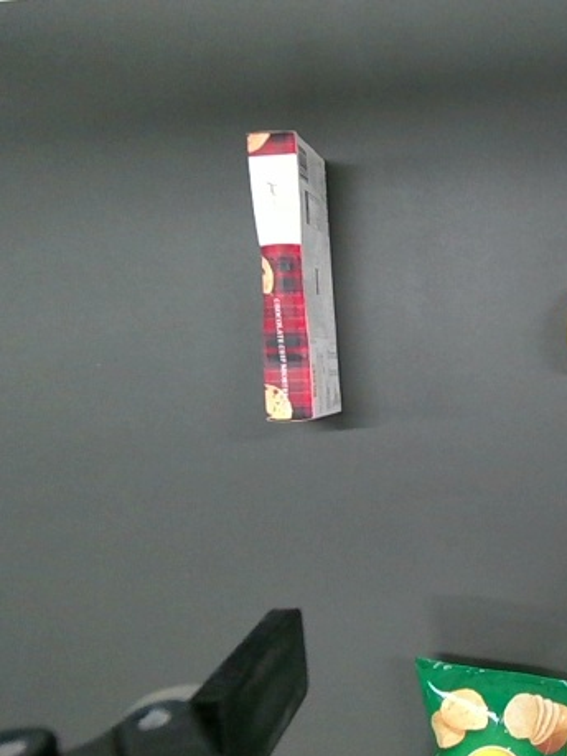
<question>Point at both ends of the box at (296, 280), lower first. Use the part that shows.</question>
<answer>(308, 419) and (283, 130)</answer>
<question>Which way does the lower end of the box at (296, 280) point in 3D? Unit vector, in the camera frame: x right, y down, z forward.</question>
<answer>x=0.08, y=1.00, z=0.03</answer>
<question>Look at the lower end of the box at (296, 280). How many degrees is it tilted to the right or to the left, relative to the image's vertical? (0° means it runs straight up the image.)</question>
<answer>5° right</answer>
